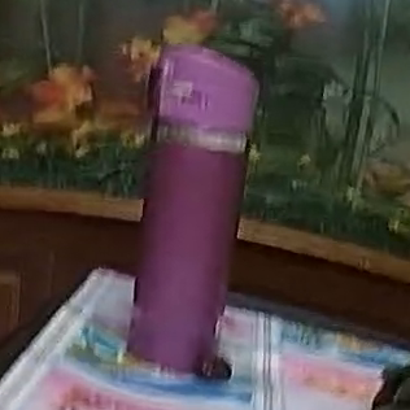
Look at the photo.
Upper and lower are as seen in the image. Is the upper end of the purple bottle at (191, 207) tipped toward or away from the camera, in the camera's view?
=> Toward the camera.
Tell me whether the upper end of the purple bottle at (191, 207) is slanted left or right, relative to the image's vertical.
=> Right.
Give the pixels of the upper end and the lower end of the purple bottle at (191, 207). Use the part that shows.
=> (214, 49) and (165, 369)
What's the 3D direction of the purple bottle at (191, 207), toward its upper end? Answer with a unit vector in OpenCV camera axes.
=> [0.18, -0.97, -0.14]
